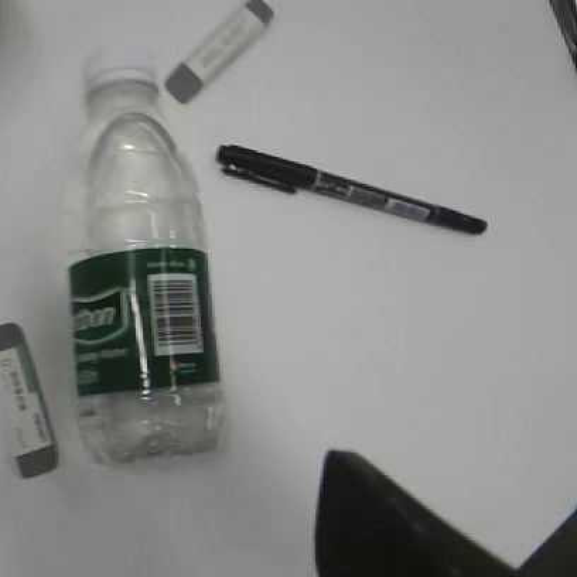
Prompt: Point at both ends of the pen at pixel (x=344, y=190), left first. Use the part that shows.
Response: (x=216, y=157) and (x=486, y=227)

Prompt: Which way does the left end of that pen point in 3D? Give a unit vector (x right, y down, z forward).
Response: (-0.92, -0.24, -0.30)

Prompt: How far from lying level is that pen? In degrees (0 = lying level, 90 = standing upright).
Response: 0°

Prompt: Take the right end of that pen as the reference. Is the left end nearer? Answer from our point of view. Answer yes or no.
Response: yes

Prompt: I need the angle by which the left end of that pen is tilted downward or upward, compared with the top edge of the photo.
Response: upward by 15°

